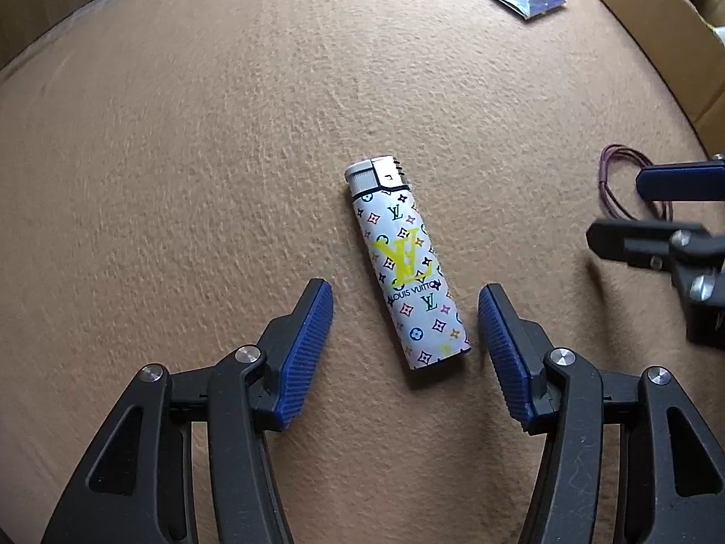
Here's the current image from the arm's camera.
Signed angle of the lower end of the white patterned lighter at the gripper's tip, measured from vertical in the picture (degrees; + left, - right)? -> -21
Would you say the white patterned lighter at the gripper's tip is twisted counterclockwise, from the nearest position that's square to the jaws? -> yep
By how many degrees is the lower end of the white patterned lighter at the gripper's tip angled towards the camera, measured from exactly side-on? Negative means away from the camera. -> 13
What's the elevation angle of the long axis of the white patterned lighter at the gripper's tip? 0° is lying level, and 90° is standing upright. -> 1 deg
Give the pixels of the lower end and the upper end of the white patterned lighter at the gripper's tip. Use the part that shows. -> (444, 360) and (367, 158)
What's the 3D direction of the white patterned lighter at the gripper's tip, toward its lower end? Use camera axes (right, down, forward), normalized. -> x=0.31, y=0.93, z=-0.21
